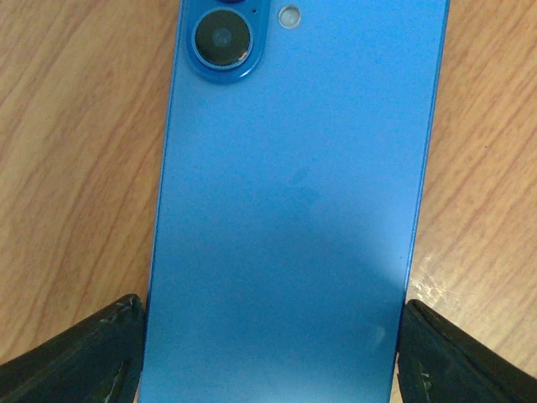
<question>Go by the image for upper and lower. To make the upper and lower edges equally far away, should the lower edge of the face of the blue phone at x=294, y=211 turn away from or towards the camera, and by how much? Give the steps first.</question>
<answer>Normal (right, down, forward): (-0.01, 0.07, -1.00)
Result: Turn it towards the camera by 6°</answer>
